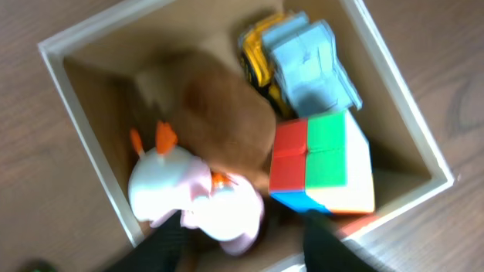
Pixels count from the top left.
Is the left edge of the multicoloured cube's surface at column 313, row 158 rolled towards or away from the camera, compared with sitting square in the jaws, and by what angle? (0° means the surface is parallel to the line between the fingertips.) away by 35 degrees
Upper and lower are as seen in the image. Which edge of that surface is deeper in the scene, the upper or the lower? upper
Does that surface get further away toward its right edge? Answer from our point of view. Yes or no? no
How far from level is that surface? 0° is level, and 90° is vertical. 47 degrees
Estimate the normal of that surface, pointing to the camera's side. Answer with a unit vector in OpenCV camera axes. (-0.56, -0.46, -0.69)
